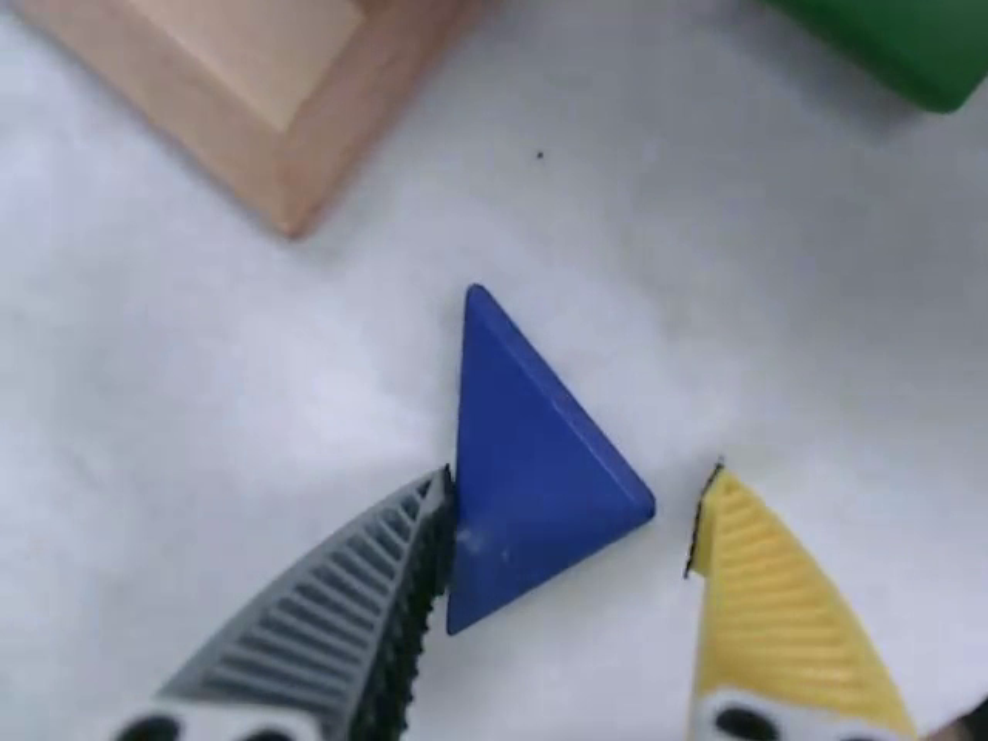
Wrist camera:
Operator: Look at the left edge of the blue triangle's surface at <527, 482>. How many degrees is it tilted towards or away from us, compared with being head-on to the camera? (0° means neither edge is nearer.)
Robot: 11 degrees away
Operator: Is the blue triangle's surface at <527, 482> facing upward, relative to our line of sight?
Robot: No
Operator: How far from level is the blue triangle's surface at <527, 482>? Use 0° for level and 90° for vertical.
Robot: 9 degrees
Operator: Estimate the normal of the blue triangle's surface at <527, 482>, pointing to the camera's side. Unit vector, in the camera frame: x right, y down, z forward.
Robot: [-0.22, 0.22, -0.95]
